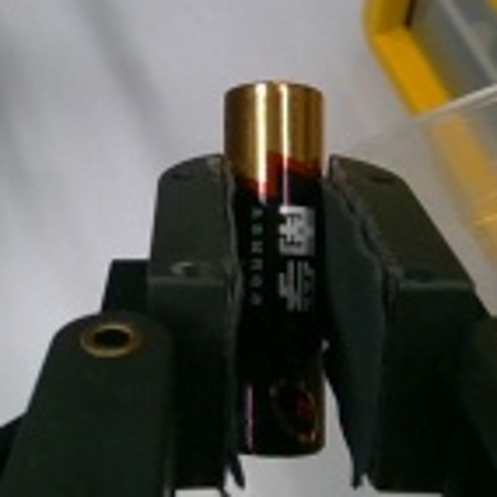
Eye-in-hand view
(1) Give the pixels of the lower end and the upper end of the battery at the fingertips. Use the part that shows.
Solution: [283, 453] and [274, 81]
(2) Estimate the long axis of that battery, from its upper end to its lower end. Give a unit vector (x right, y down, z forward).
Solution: [0.01, 0.97, -0.25]
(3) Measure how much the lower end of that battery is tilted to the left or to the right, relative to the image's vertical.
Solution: right by 1°
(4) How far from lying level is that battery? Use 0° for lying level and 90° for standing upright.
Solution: 5°
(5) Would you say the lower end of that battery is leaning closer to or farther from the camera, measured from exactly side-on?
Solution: closer
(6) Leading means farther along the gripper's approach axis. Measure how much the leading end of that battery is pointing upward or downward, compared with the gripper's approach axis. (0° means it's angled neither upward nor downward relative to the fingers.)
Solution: up by 51°
